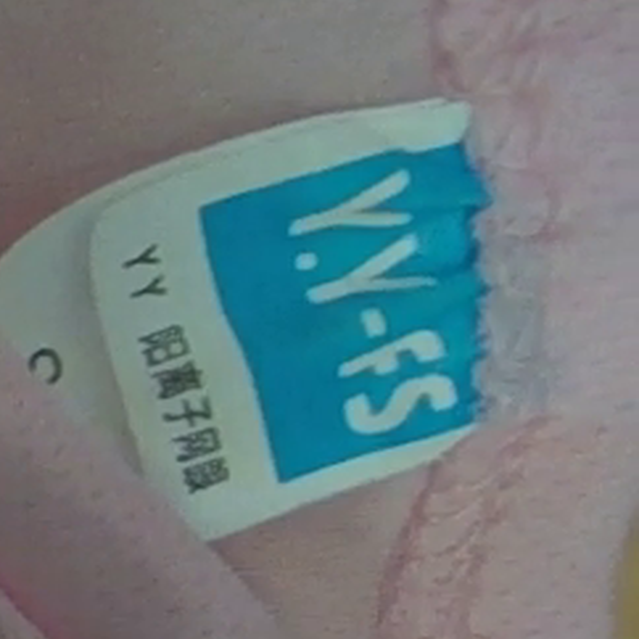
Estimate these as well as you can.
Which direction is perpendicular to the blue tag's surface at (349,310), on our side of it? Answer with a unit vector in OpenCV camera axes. x=0.28, y=0.19, z=-0.94
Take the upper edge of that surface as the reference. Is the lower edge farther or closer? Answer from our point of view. Farther.
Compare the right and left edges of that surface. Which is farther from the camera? Right.
